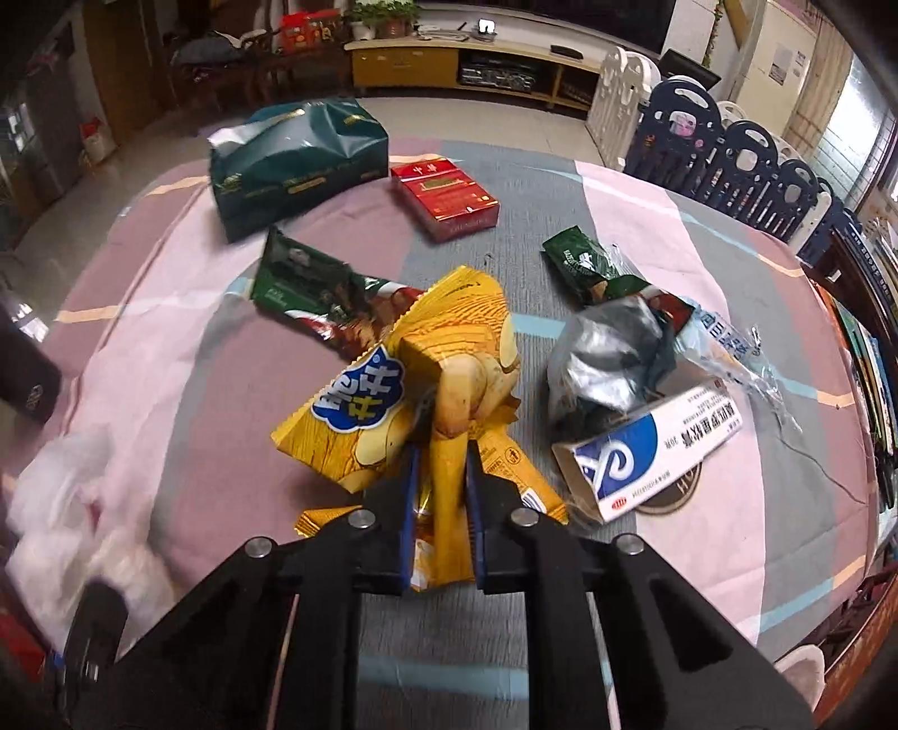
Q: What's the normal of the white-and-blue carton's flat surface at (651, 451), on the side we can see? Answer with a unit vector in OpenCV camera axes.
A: (0.05, -0.48, -0.88)
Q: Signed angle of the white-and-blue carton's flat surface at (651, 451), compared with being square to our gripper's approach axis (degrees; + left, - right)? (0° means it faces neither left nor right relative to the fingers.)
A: -3
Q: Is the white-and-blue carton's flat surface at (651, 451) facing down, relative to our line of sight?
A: No.
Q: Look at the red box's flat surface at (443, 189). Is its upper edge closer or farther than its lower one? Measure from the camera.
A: Farther.
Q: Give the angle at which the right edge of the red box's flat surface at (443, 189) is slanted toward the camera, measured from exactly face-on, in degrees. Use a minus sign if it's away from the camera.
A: -5
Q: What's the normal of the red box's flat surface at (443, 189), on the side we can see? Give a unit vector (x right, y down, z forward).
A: (0.06, -0.47, -0.88)
